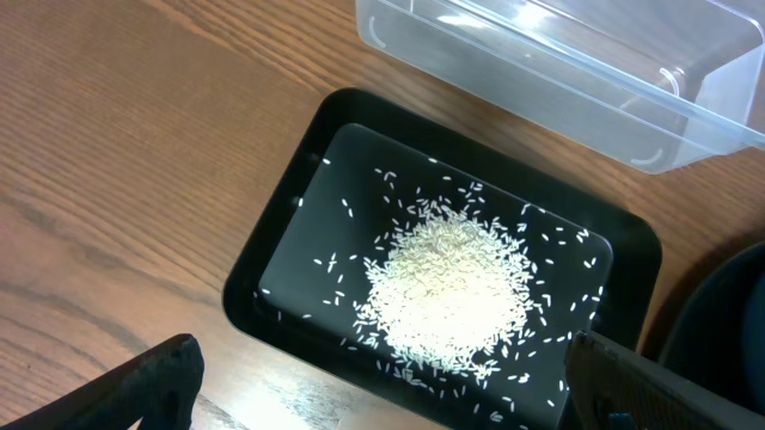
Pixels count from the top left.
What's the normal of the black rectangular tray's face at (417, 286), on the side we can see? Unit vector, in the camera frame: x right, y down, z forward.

x=0.06, y=-0.18, z=-0.98

